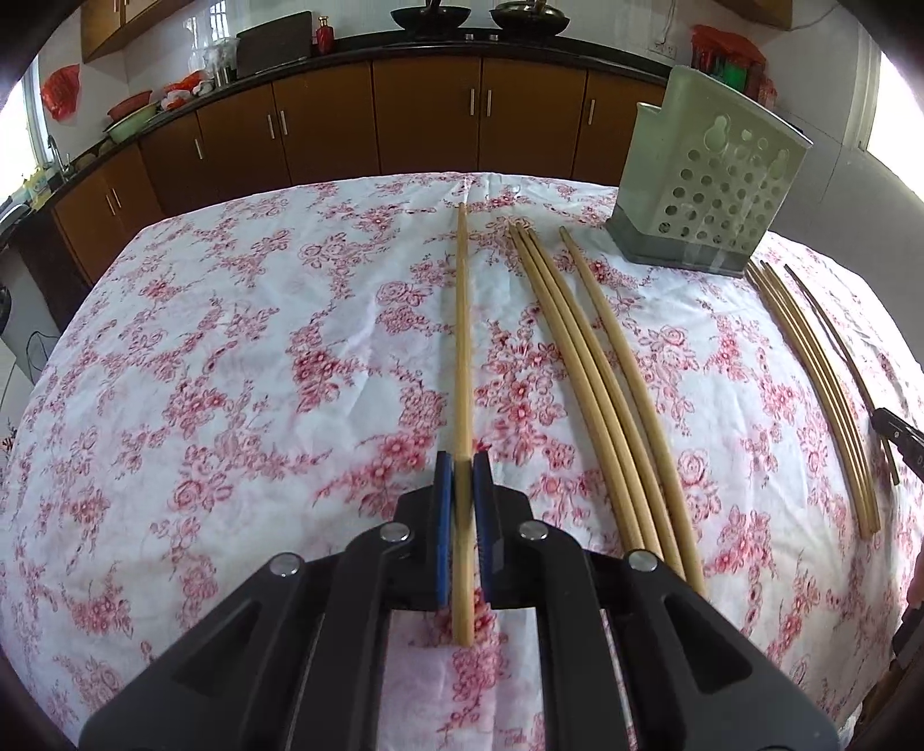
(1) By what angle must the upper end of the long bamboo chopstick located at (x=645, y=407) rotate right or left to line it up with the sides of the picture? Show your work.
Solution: Ends: upper (x=560, y=227); lower (x=696, y=598)
Result: Turn it right by 20°.
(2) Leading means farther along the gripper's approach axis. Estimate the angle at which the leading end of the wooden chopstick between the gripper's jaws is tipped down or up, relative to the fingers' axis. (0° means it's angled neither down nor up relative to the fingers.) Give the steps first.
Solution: Ends: upper (x=461, y=203); lower (x=463, y=646)
Axis, lower to upper (right, down, forward): x=0.00, y=-0.80, z=0.60
Fingers: x=-0.02, y=-0.26, z=0.97
Result: Up by 38°.
